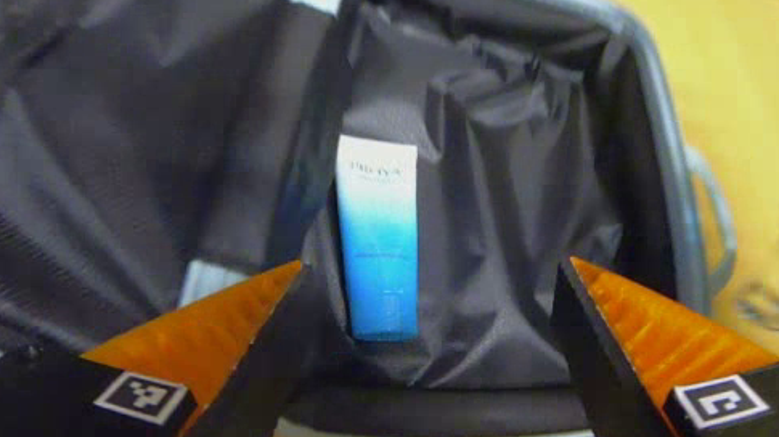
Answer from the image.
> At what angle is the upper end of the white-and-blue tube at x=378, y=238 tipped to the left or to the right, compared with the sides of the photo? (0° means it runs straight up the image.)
3 degrees left
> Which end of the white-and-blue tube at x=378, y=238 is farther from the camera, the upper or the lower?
Upper
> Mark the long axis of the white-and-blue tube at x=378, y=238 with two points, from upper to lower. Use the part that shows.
x=375, y=133 and x=385, y=342
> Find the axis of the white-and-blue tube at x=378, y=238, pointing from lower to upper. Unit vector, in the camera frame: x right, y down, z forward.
x=-0.04, y=-0.96, z=0.28
